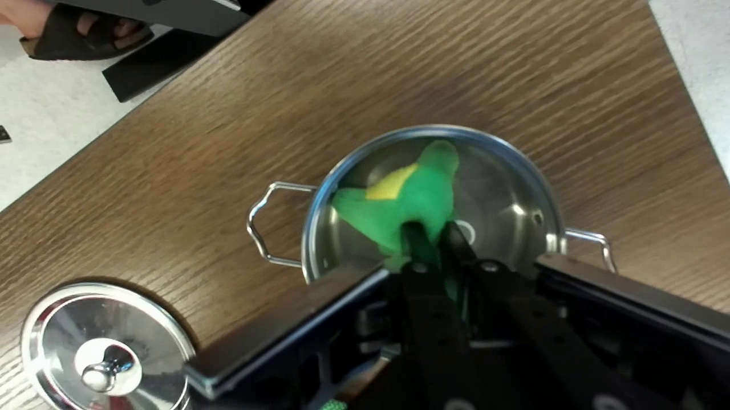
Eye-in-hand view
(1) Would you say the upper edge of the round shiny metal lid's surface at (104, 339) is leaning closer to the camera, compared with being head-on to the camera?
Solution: Yes
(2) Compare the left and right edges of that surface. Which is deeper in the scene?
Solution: Left
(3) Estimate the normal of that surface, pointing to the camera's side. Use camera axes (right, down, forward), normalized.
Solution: (-0.08, 0.26, -0.96)
